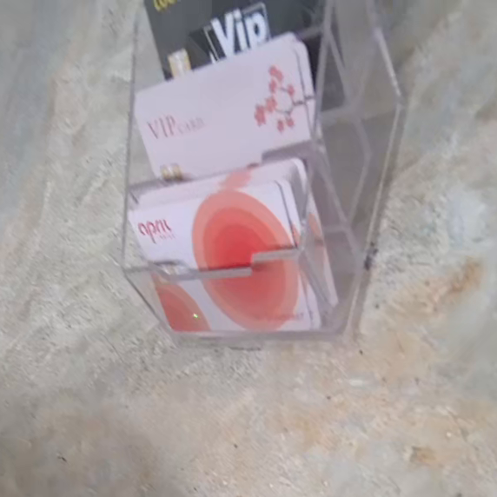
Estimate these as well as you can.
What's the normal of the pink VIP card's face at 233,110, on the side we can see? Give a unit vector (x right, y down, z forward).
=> [-0.62, 0.11, -0.78]
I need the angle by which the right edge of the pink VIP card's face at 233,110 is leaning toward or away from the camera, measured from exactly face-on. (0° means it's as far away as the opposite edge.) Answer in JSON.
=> {"direction": "toward", "degrees": 39}
